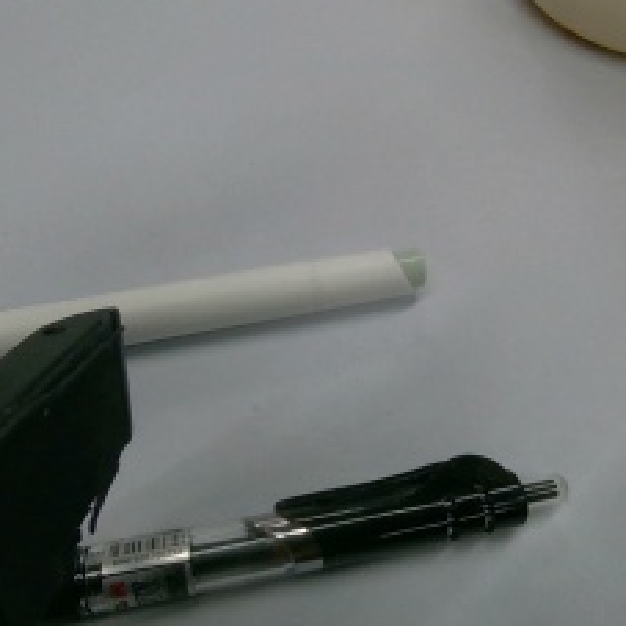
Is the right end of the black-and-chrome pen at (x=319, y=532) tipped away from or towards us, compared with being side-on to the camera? Away
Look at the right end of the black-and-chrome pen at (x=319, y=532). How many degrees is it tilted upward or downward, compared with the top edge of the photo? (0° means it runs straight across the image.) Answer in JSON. {"direction": "up", "degrees": 14}
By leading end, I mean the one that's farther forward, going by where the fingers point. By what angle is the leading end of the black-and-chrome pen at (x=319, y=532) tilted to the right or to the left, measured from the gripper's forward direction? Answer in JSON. {"direction": "right", "degrees": 75}
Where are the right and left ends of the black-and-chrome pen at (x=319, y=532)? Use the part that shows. (x=560, y=472) and (x=58, y=594)
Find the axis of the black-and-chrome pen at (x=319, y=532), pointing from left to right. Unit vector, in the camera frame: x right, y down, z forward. x=0.97, y=-0.15, z=0.20
